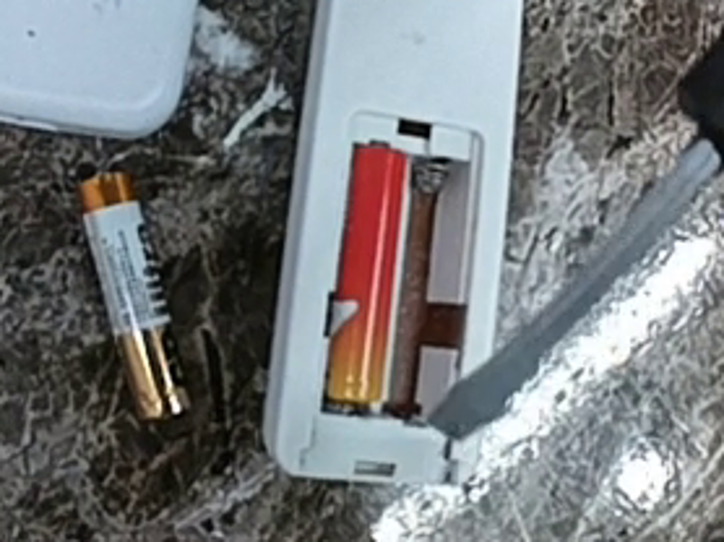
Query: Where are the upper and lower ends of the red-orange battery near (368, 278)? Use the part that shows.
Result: (383, 146) and (352, 409)
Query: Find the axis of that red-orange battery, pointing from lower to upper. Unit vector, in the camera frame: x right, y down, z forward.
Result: x=0.12, y=-0.99, z=0.03
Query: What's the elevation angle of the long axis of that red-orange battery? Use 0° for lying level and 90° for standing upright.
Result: 1°.
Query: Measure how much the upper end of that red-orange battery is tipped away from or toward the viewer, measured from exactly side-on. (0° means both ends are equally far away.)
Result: 1° away.
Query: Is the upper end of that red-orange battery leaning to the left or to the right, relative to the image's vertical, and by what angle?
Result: 7° right.
